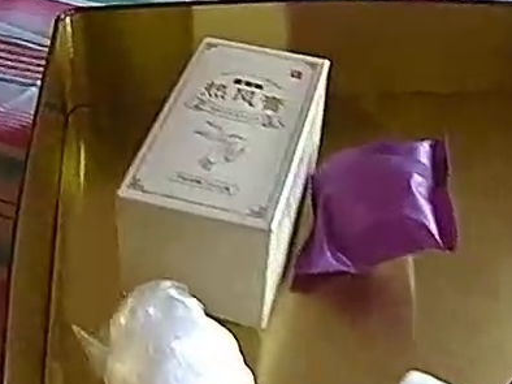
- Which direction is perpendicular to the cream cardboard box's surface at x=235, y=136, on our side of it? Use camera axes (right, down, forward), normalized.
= x=0.07, y=-0.71, z=-0.70
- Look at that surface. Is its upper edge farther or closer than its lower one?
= farther
